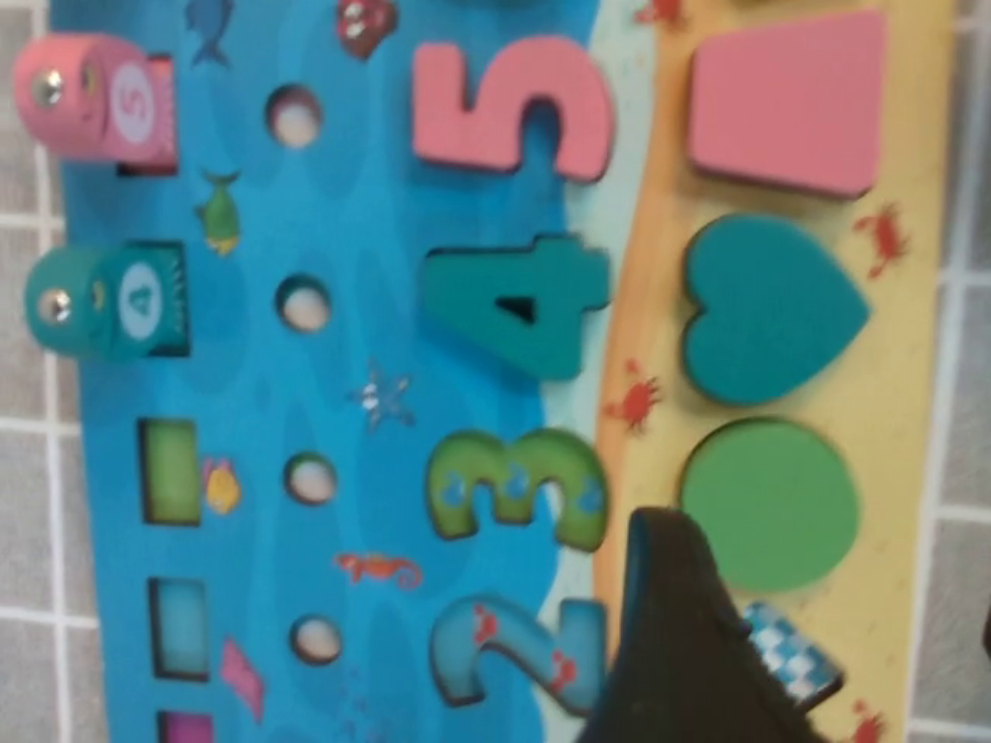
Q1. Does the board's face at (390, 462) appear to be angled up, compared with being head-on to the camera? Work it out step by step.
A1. Normal (right, down, forward): [-0.18, 0.14, -0.97]
Result: No.

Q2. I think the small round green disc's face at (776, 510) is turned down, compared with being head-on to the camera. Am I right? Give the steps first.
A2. Normal (right, down, forward): [-0.16, 0.11, -0.98]
Result: Yes.

